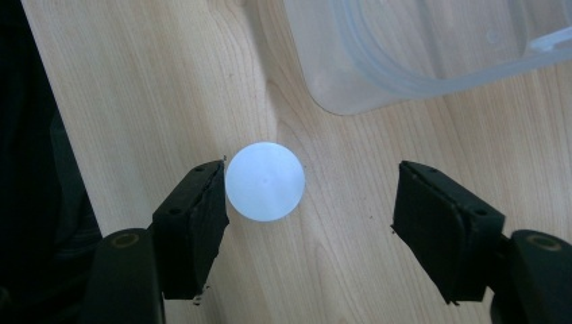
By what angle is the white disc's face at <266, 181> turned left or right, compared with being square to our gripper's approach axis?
right by 5 deg
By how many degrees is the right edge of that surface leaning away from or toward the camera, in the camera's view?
away by 2 deg
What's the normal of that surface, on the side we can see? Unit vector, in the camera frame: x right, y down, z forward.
[0.10, -0.03, -0.99]
